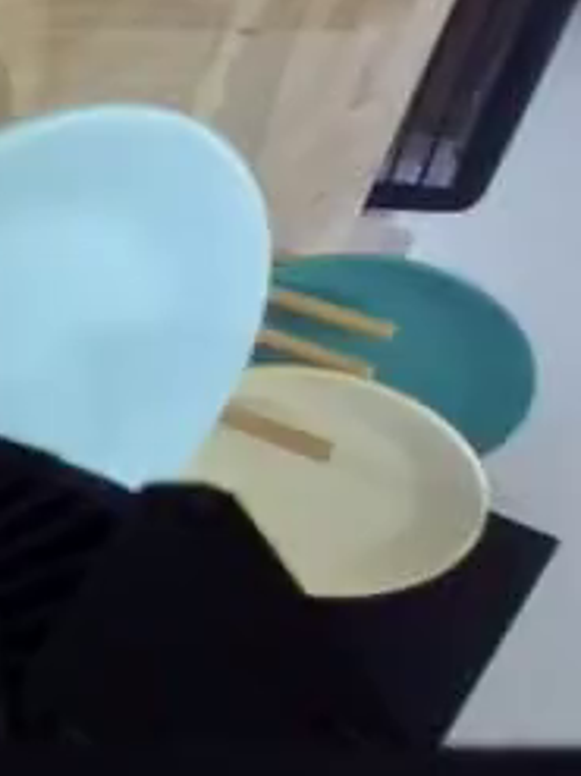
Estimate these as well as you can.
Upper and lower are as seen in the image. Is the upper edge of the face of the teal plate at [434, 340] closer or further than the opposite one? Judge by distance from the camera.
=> Closer
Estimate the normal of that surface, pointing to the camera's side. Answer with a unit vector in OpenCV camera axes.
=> [-0.13, 0.61, -0.78]
